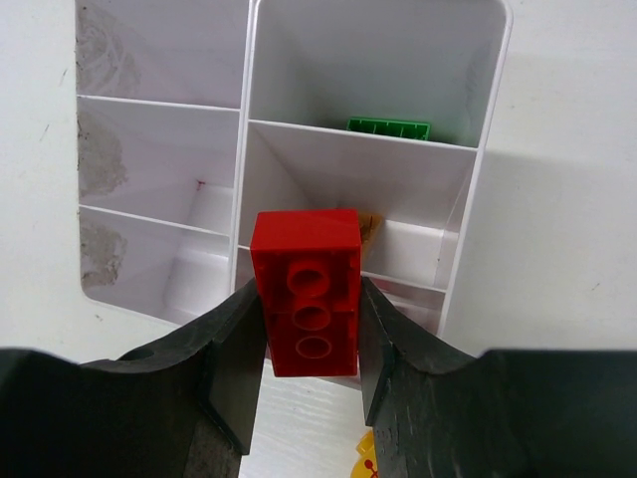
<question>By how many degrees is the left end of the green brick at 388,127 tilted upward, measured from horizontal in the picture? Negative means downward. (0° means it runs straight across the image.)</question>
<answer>6</answer>
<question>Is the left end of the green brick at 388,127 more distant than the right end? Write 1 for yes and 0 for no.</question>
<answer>1</answer>
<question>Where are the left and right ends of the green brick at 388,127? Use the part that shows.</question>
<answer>347,123 and 429,131</answer>
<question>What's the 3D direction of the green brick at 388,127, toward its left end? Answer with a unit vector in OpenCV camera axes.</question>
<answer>x=-0.92, y=-0.19, z=0.35</answer>
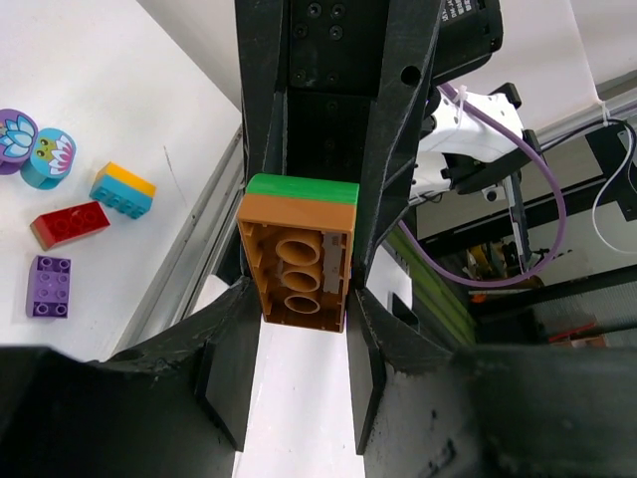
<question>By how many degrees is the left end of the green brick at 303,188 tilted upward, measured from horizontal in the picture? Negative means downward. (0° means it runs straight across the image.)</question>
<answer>7</answer>
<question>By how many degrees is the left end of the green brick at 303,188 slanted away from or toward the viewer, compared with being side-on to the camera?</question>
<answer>Away by 6°</answer>
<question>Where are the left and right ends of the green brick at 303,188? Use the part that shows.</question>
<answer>247,182 and 357,195</answer>
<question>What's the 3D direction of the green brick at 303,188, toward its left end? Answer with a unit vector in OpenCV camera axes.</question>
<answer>x=-0.99, y=-0.12, z=0.05</answer>
